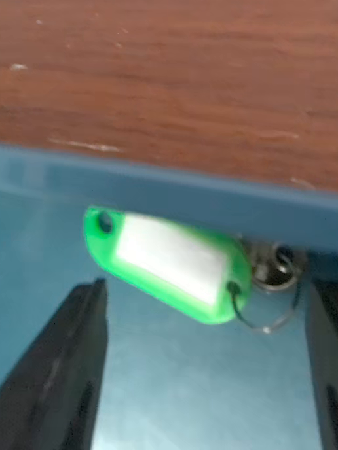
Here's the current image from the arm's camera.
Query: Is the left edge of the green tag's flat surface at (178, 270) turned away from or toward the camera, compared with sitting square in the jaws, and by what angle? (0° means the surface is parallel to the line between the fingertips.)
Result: 16° away.
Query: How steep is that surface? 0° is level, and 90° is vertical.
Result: 4°.
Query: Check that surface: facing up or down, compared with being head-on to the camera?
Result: Down.
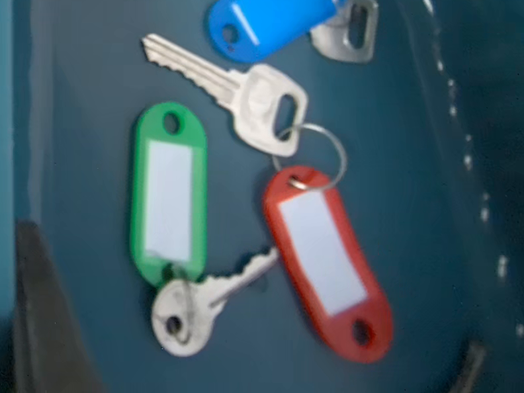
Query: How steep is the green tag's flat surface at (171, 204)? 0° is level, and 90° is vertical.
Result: 3°.
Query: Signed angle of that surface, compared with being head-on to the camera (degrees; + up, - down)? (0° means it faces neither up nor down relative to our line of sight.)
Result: -6
